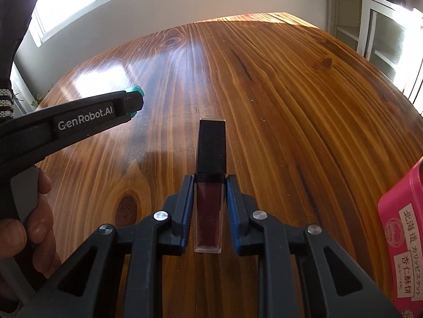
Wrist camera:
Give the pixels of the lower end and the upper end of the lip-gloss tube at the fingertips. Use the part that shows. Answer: (205, 252) and (215, 120)
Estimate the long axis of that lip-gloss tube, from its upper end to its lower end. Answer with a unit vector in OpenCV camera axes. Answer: [-0.07, 0.98, -0.17]
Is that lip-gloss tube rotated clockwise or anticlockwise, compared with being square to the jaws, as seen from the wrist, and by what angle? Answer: Clockwise by 5 deg.
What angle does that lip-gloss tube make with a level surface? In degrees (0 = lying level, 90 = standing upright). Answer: 23 deg.
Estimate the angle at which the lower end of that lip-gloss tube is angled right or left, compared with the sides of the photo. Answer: Left by 4 deg.
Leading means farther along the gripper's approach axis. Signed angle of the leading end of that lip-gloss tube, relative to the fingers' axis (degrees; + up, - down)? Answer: 58
